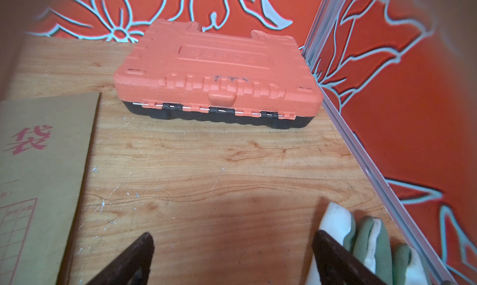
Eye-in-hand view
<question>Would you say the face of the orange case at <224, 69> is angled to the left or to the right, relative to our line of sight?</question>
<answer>To the right.</answer>
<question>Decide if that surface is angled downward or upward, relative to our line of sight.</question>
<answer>Upward.</answer>
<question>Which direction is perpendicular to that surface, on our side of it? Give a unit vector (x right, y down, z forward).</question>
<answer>(0.13, -0.62, -0.78)</answer>
